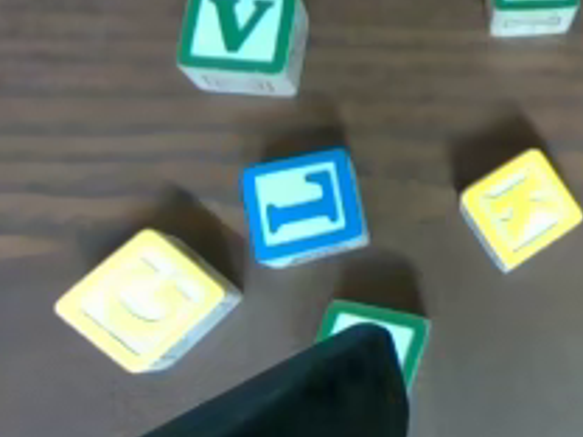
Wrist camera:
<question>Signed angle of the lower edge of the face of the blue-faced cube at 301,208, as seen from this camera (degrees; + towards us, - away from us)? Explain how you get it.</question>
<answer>Normal (right, down, forward): (-0.15, -0.11, -0.98)
Result: 7</answer>
